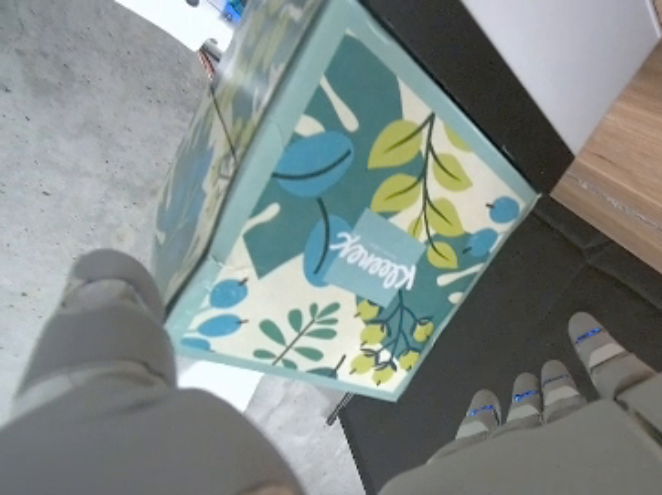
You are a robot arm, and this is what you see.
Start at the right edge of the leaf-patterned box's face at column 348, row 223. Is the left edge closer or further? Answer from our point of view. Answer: closer
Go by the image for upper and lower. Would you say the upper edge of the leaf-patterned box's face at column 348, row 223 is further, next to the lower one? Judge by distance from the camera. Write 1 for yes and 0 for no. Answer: 0
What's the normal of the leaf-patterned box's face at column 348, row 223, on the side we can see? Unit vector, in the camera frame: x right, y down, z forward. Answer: (0.24, 0.47, -0.85)
